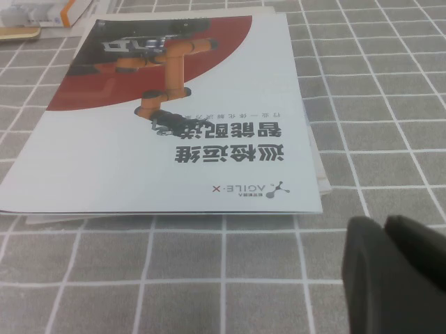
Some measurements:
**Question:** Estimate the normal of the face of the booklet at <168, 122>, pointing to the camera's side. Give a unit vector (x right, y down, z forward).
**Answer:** [-0.04, -0.72, -0.69]

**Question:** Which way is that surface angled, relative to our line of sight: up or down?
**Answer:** up

